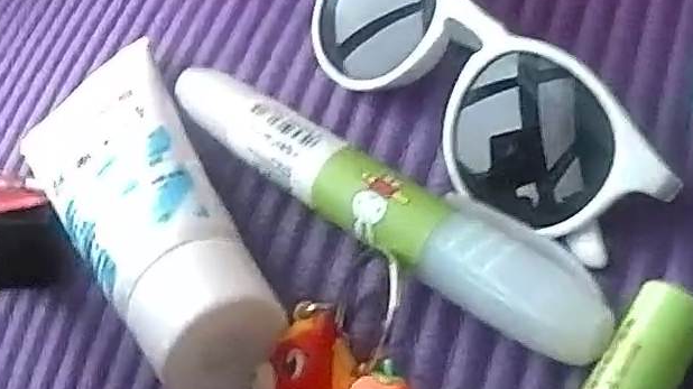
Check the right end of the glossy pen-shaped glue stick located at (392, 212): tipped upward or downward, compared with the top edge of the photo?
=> Down
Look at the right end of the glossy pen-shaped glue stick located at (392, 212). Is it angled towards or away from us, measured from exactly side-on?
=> Towards
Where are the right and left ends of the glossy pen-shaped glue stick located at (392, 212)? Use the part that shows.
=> (609, 340) and (179, 80)
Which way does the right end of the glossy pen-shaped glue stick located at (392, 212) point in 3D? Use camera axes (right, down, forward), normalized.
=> x=0.71, y=0.43, z=-0.56
